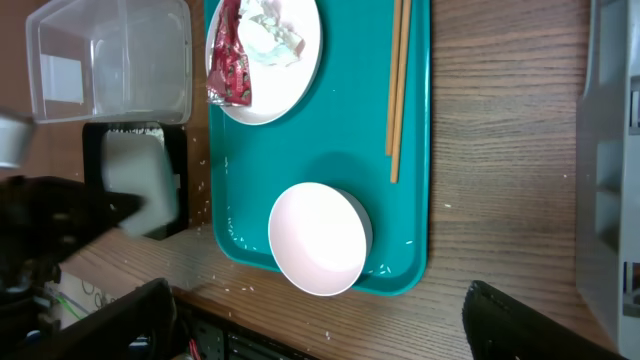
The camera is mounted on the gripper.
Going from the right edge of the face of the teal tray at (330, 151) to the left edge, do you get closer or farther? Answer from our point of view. farther
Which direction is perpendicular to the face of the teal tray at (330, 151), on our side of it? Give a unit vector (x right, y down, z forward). x=-0.53, y=0.08, z=-0.84
